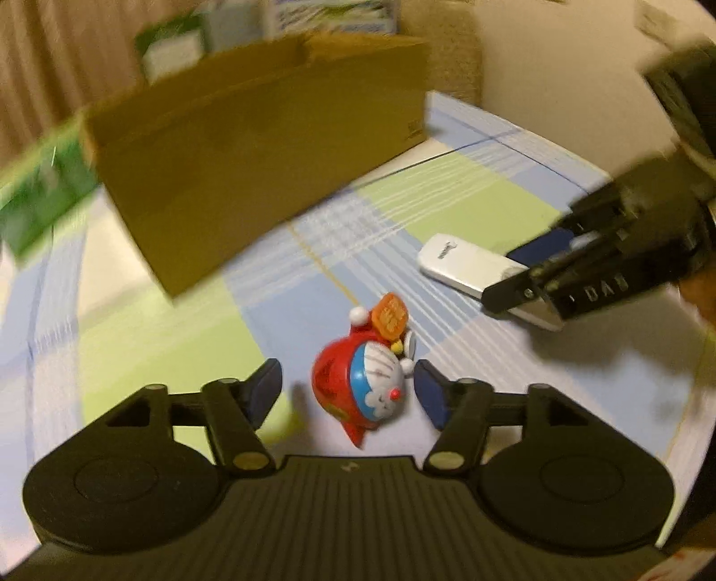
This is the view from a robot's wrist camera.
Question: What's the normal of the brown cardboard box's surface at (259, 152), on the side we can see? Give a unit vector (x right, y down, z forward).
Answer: (0.72, 0.53, -0.44)

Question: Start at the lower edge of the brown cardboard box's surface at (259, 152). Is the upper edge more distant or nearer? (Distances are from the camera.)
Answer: Nearer

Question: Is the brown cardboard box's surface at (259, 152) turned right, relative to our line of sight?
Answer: Yes

